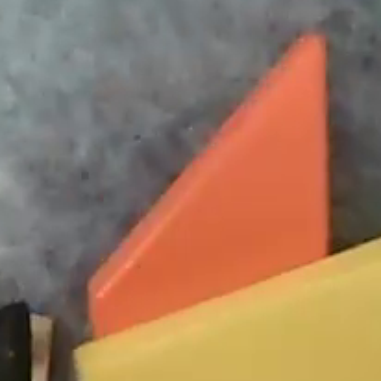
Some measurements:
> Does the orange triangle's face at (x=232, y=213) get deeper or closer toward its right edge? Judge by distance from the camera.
Deeper.
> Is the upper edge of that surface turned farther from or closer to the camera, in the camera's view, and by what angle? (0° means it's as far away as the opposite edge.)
12° closer to the camera.
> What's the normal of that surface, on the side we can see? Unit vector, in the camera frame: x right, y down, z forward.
[0.10, 0.19, -0.98]
